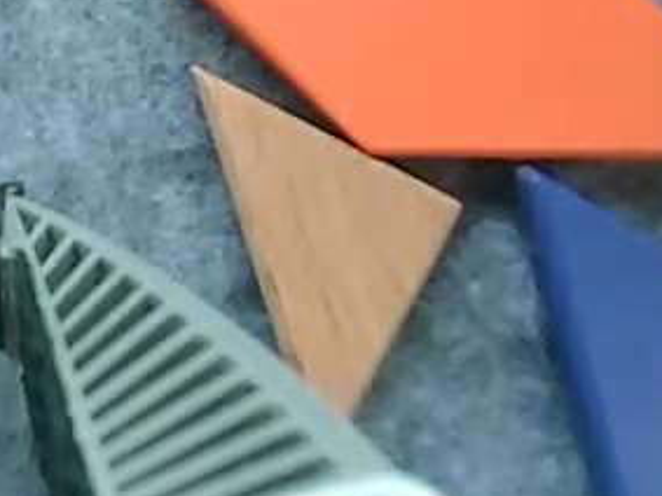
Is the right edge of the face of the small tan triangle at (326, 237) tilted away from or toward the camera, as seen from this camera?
away from the camera
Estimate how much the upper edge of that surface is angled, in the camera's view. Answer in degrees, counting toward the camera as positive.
5
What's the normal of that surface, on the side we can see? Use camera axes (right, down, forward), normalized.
[0.15, 0.09, -0.99]
